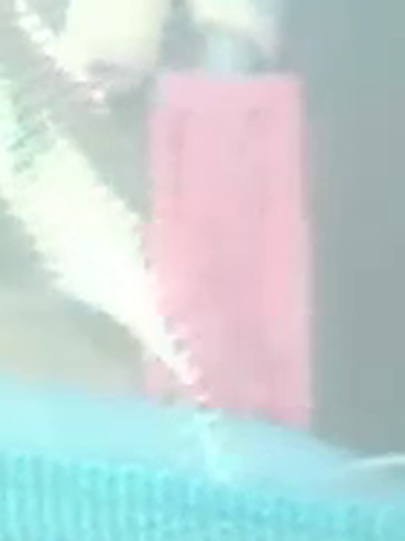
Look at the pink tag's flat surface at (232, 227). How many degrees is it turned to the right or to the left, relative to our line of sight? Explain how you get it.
Normal (right, down, forward): [0.06, -0.45, -0.89]
Result: 5 degrees right
